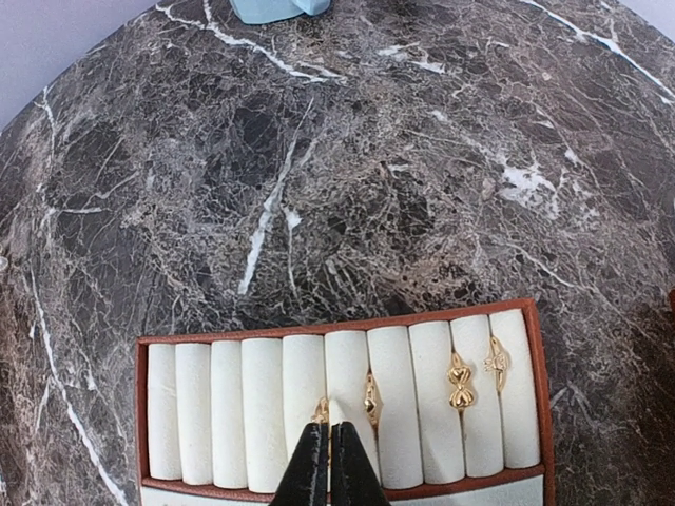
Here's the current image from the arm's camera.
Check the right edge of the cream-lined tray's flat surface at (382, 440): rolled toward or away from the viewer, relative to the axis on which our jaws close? toward the viewer
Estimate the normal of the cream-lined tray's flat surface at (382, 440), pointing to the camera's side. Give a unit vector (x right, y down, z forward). (-0.17, -0.35, -0.92)
